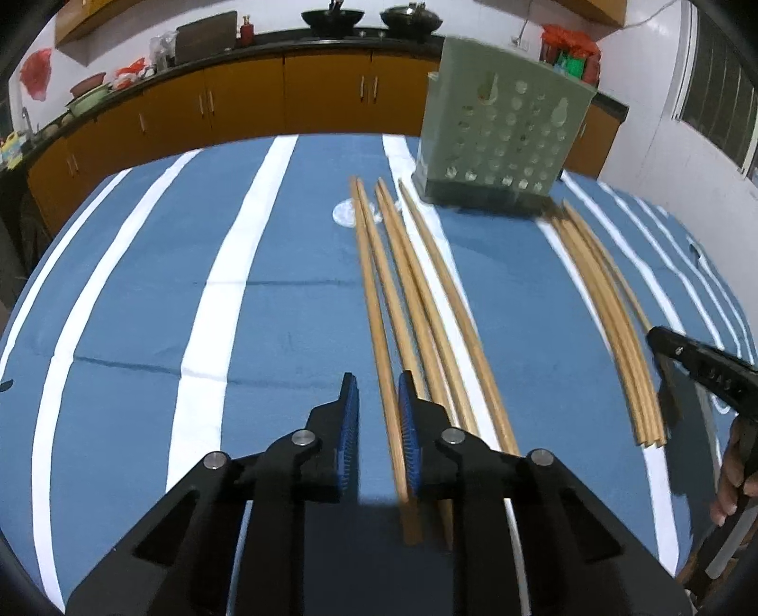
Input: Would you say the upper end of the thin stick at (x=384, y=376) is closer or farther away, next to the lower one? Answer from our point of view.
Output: Farther away.
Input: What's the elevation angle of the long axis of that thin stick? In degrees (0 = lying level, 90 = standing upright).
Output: 0 deg.
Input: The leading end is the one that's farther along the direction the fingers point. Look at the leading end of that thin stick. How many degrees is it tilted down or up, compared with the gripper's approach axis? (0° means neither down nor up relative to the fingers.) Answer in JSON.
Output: {"direction": "up", "degrees": 38}
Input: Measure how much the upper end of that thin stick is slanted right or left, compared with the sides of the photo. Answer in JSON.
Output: {"direction": "left", "degrees": 9}
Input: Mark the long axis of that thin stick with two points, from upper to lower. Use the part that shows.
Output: (x=357, y=205) and (x=412, y=544)
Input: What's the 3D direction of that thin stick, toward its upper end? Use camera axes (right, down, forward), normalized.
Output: x=-0.14, y=-0.80, z=0.58
